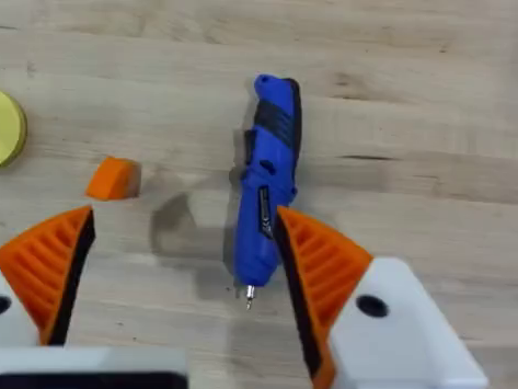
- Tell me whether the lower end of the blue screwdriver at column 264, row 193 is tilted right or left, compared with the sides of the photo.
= Left
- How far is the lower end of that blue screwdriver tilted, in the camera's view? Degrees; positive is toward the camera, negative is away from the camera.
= 4
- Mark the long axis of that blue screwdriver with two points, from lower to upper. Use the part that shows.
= column 244, row 308 and column 285, row 76
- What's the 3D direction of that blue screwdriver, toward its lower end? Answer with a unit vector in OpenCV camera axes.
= [-0.17, 0.98, -0.07]
